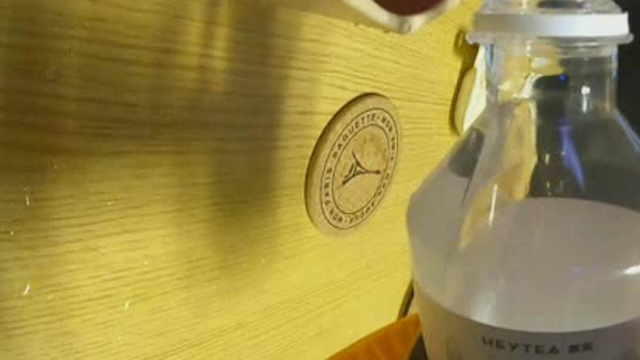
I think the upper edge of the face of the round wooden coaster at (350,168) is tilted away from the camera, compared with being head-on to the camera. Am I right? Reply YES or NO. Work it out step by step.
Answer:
Normal (right, down, forward): (0.77, 0.25, -0.58)
Result: NO
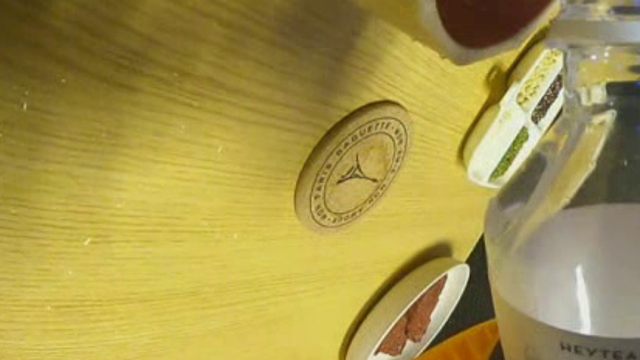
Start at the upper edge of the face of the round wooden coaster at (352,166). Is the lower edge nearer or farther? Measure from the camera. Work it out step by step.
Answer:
Normal (right, down, forward): (0.68, 0.47, -0.57)
Result: farther
